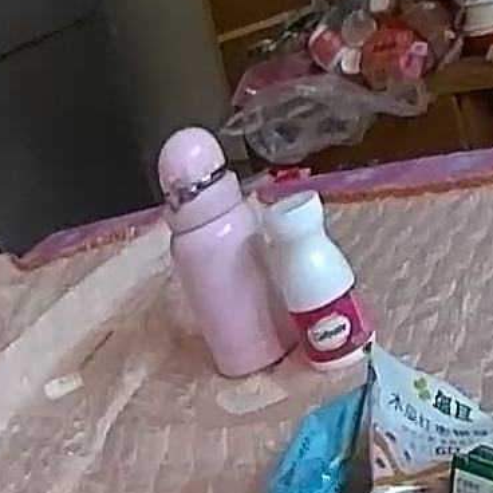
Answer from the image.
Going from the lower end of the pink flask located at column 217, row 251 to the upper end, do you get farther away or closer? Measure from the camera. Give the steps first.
Ends: upper column 188, row 127; lower column 255, row 372
Axis, lower to upper (right, down, forward): [-0.29, -0.93, -0.20]
Result: closer
